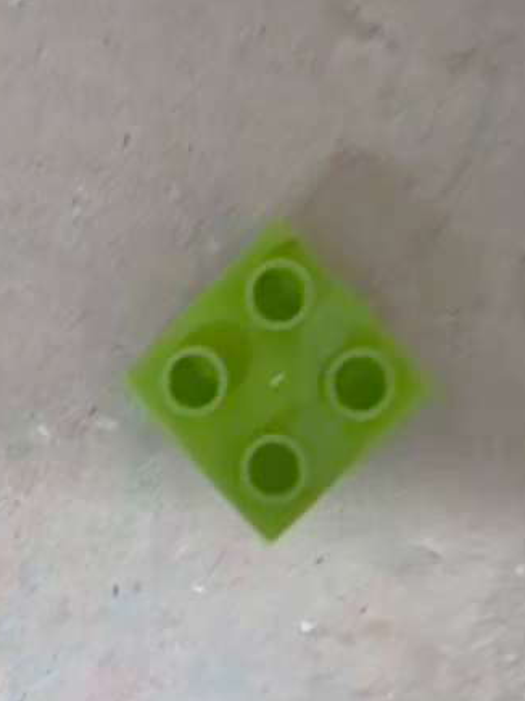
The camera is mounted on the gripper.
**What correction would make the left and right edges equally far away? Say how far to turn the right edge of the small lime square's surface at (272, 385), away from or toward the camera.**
Turn it 4 degrees toward the camera

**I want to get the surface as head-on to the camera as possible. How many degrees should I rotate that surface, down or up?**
Turn it 3 degrees up

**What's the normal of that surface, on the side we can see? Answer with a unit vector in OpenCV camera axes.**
[0.05, 0.03, -1.00]

